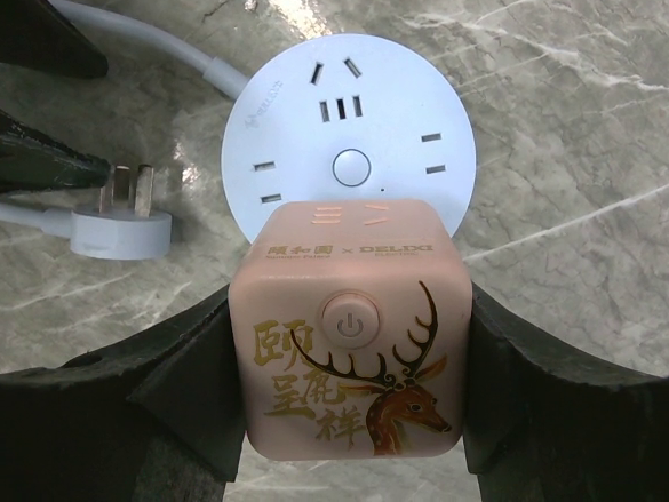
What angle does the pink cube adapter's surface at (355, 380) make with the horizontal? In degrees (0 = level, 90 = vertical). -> 5°.
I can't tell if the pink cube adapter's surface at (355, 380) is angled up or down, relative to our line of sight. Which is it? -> Down.
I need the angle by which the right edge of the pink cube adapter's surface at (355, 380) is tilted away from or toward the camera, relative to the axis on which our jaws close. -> 2° away.
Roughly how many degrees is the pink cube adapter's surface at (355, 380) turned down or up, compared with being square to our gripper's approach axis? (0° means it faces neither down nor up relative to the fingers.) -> 36° up.
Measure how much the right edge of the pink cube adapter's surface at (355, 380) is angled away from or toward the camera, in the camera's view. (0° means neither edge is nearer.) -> 1° toward.
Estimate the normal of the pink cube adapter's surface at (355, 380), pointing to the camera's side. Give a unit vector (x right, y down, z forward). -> [-0.06, 0.30, -0.95]
